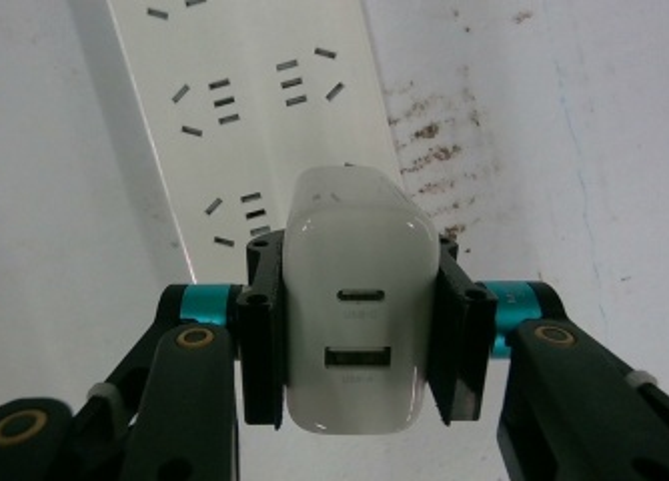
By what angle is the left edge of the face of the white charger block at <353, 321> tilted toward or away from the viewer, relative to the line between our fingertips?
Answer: toward the viewer by 1 degree
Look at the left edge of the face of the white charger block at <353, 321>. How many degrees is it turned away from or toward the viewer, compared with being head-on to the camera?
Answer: toward the viewer by 8 degrees
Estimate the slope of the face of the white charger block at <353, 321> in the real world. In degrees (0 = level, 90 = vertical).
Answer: 8 degrees
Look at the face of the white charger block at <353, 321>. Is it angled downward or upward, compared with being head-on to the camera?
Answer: downward
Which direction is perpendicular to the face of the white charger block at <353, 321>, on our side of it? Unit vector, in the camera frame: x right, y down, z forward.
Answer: (0.09, 0.28, -0.96)
